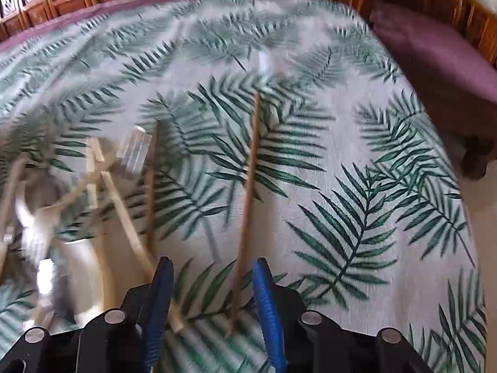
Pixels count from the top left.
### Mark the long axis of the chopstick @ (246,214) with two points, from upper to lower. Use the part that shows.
(258,92) and (230,335)

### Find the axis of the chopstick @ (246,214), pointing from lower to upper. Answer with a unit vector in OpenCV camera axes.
(0.09, -0.84, 0.54)

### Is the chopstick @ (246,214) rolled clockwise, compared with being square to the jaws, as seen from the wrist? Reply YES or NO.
YES

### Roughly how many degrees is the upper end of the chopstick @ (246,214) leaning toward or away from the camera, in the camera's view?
33° away from the camera

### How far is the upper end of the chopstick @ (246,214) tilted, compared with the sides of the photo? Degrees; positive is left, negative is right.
-7

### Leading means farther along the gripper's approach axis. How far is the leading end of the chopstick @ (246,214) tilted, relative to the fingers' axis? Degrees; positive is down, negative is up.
-46

